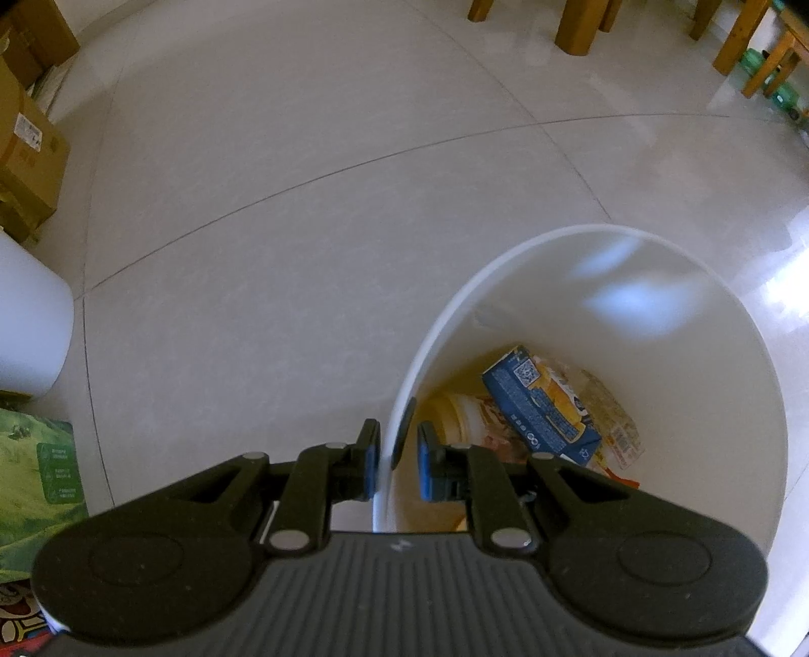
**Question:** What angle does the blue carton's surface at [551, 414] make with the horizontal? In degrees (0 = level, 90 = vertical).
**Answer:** 19°

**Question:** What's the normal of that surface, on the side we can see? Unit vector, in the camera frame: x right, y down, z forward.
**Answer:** [-0.30, -0.28, -0.91]

